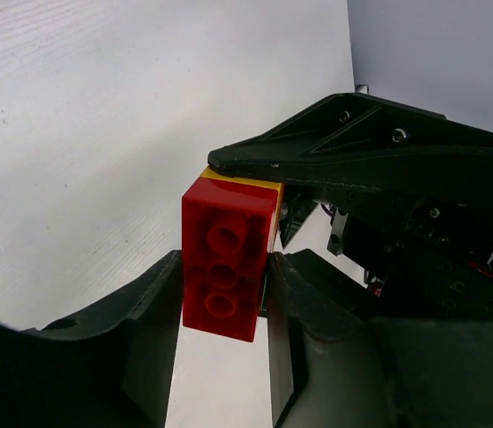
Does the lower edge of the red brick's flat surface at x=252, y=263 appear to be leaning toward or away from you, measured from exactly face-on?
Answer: away from me
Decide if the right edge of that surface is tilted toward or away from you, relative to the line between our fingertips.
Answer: toward me
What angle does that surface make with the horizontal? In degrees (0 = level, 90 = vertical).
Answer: 60°
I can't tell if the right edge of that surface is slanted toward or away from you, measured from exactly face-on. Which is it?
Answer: toward me
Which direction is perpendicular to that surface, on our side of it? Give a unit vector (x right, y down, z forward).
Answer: x=-0.15, y=0.43, z=-0.89
